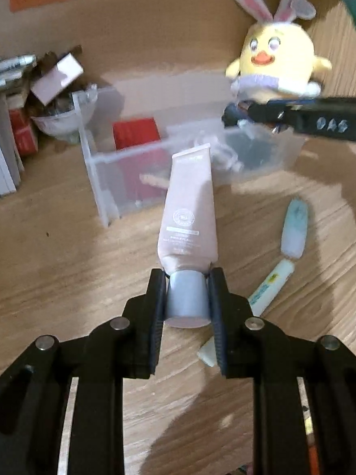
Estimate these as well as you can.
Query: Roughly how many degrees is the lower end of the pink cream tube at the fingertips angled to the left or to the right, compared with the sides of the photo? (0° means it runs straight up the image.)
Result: 2 deg to the left.
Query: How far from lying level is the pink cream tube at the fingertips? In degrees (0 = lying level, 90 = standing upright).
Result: 6 deg.
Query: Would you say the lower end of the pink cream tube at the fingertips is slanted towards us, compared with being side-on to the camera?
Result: Yes.
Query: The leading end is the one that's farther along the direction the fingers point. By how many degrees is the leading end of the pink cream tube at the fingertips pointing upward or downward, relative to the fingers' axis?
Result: 26 deg upward.
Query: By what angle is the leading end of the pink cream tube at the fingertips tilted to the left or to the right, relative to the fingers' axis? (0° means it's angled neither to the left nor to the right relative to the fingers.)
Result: 2 deg to the right.
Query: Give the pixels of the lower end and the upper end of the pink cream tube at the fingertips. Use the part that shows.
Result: 186,327 and 191,143
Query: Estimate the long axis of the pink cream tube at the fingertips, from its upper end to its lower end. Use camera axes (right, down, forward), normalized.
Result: [-0.05, 0.73, -0.68]
